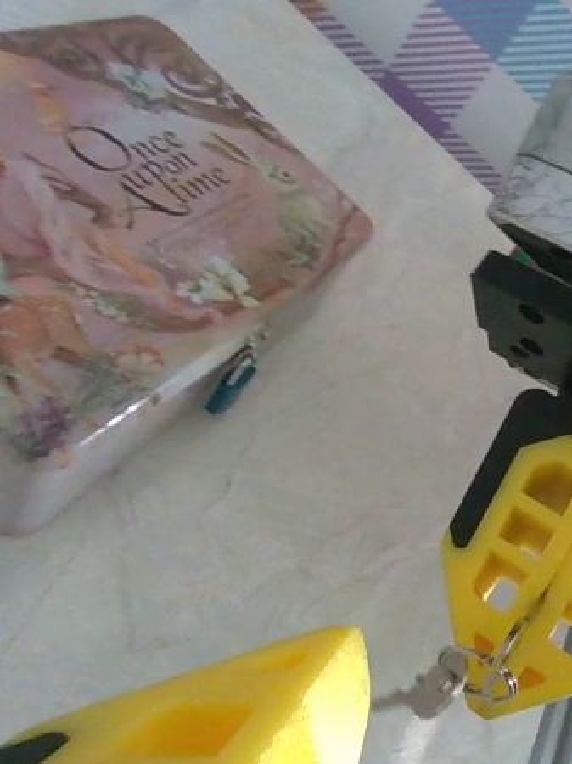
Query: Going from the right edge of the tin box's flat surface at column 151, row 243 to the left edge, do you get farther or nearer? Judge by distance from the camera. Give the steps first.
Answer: Normal (right, down, forward): (0.37, -0.52, -0.77)
Result: Nearer
